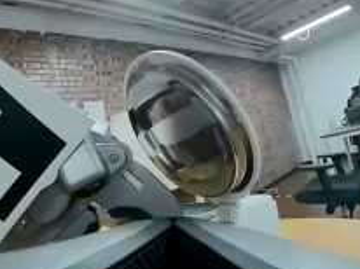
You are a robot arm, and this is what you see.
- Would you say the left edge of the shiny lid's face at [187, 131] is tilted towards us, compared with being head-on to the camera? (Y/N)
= N
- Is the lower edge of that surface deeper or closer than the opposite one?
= deeper
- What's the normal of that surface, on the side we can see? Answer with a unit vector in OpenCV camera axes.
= (-0.67, 0.46, -0.58)
